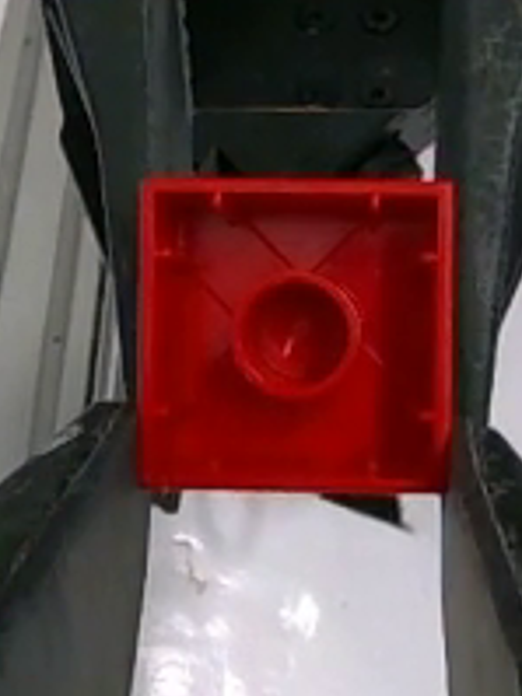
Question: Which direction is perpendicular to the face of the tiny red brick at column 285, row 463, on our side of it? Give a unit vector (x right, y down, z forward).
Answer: x=-0.06, y=0.00, z=-1.00

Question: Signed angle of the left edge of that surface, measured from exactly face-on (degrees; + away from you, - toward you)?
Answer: 3

